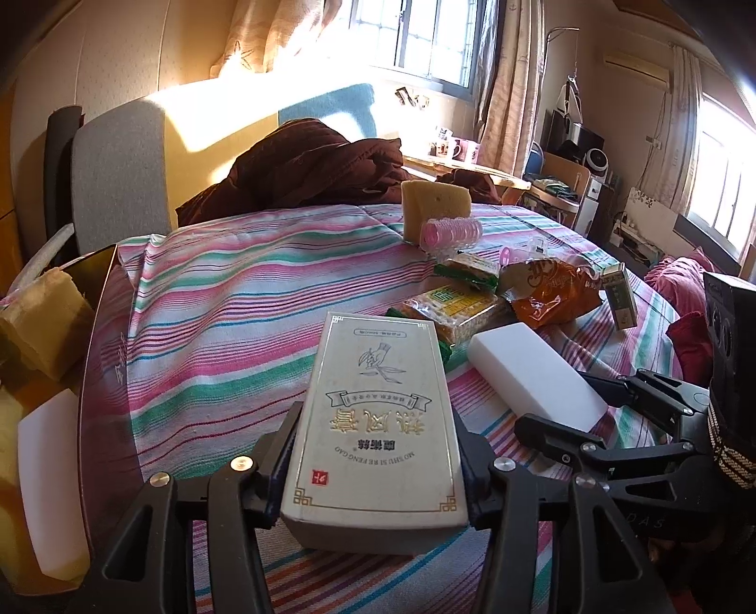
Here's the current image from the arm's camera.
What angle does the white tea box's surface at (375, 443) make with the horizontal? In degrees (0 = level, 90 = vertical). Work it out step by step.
Normal (right, down, forward): [0.06, -0.82, -0.57]
Up: [0.12, -0.82, -0.57]
Result: 4 degrees
